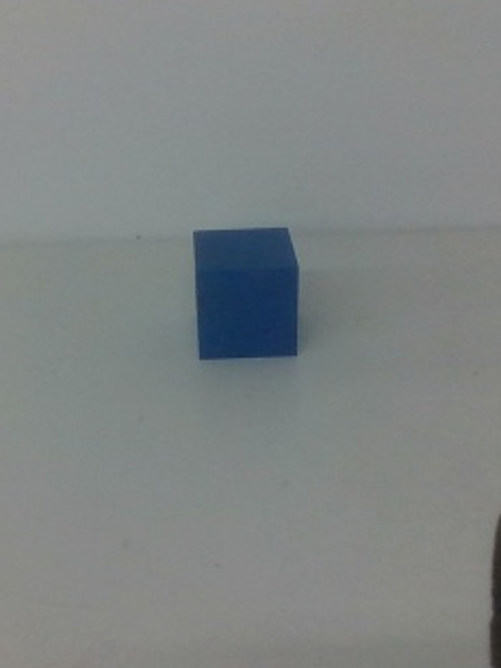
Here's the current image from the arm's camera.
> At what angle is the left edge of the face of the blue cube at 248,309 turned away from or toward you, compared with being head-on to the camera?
Toward me by 2 degrees
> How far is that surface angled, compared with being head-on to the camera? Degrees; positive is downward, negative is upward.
32
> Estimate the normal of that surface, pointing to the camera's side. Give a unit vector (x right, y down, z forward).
[0.03, 0.55, -0.83]
